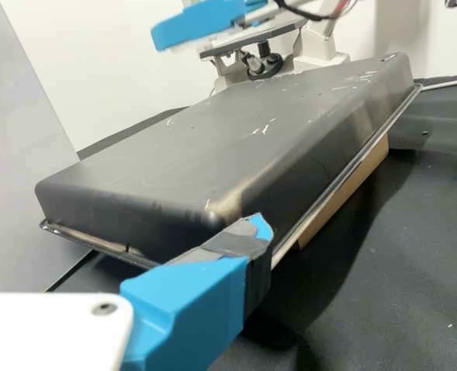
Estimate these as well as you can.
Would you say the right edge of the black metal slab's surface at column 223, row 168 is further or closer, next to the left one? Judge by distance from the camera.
Closer
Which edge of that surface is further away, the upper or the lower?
Upper
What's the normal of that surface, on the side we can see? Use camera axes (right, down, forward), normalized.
[-0.27, -0.87, -0.41]
